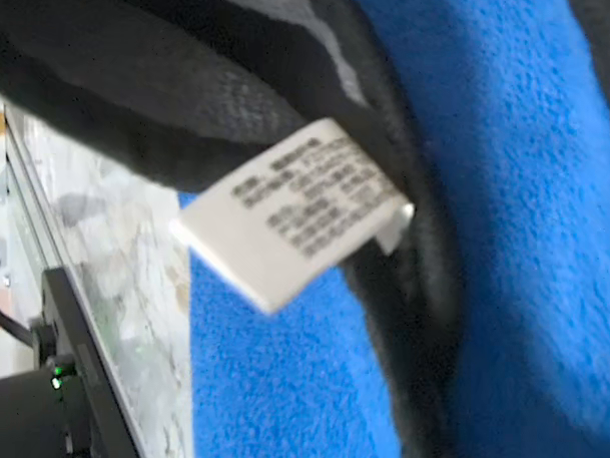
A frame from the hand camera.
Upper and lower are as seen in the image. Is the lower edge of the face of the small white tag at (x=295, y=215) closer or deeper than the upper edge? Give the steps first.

Normal (right, down, forward): x=0.13, y=-0.56, z=-0.82
Result: closer

